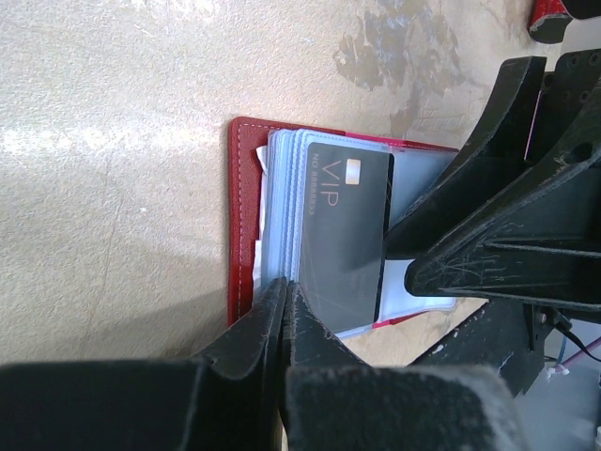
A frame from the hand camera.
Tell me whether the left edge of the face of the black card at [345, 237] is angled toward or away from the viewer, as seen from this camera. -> Toward.
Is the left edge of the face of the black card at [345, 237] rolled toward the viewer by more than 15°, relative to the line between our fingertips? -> Yes.
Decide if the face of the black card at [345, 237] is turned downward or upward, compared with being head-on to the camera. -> Down.
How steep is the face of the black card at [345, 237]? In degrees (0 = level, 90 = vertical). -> 6°.
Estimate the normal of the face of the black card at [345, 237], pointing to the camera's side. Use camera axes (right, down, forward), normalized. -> x=0.61, y=0.15, z=-0.78
